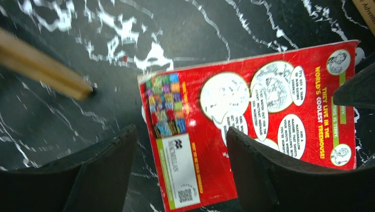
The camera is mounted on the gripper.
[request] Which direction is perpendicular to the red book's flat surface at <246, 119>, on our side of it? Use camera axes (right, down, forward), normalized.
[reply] x=0.15, y=0.14, z=-0.98
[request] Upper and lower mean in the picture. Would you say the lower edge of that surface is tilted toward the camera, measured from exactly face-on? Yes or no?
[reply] No.
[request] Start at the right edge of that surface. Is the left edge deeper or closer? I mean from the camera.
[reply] Closer.
